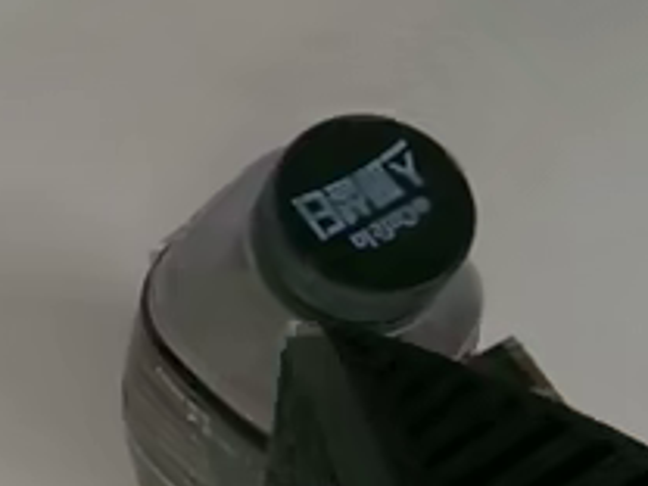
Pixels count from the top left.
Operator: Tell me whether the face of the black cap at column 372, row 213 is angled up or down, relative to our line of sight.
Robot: up
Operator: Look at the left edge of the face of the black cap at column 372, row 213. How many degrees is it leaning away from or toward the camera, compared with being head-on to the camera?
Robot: 17 degrees toward
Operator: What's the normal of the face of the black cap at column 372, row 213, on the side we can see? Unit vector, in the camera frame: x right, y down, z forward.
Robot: [0.24, -0.42, -0.88]
